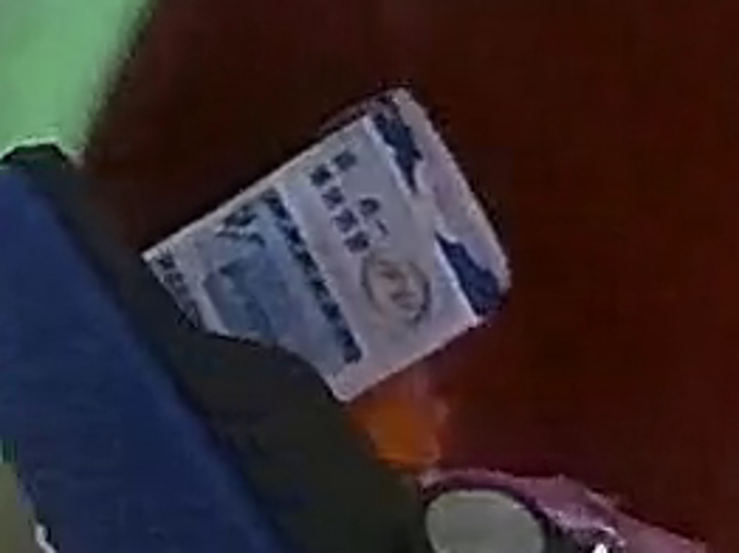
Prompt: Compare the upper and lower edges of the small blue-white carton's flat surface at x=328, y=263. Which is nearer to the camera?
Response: Upper

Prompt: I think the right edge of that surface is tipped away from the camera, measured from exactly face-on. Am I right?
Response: No

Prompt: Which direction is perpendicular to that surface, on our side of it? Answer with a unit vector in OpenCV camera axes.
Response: (-0.23, 0.26, -0.94)

